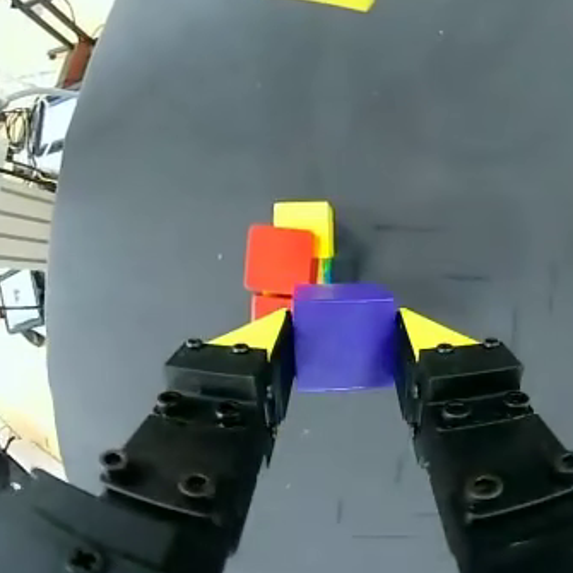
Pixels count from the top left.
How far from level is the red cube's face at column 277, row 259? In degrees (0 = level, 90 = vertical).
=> 2 degrees
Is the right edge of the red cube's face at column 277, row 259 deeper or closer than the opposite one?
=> closer
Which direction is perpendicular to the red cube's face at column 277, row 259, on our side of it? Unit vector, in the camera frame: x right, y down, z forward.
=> [-0.21, 0.08, -0.97]
